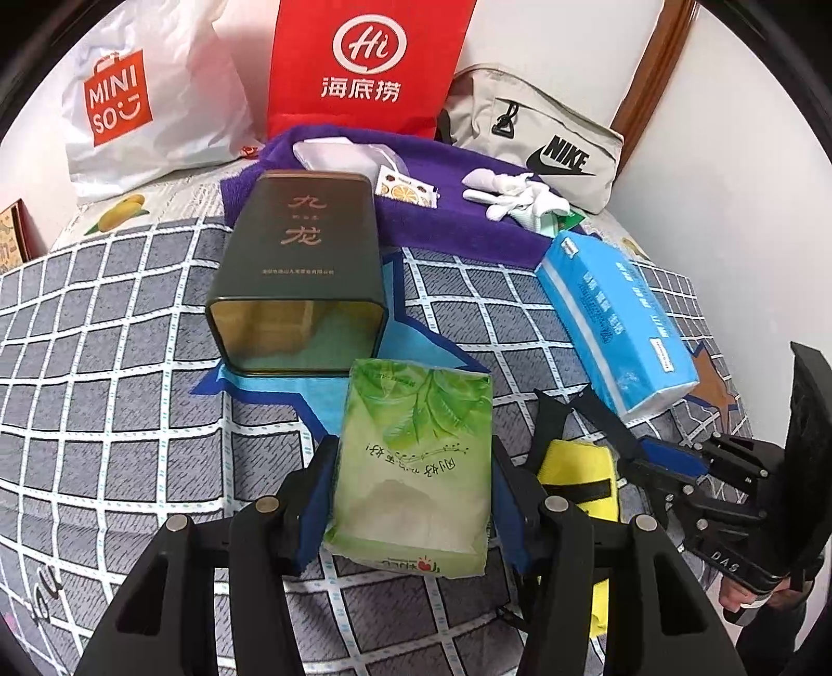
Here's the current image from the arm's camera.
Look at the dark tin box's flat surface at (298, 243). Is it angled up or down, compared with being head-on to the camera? up
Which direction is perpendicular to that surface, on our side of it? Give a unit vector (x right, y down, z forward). x=0.25, y=-0.58, z=-0.78
